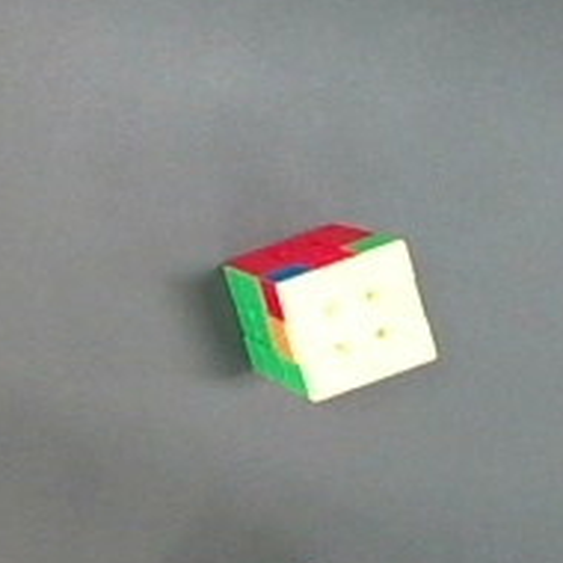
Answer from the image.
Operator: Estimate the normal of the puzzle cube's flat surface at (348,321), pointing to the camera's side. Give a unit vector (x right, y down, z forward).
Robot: (0.44, 0.16, -0.88)
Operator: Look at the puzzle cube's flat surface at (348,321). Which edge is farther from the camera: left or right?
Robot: The right edge.
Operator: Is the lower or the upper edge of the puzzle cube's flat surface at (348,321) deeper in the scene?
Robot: The lower edge.
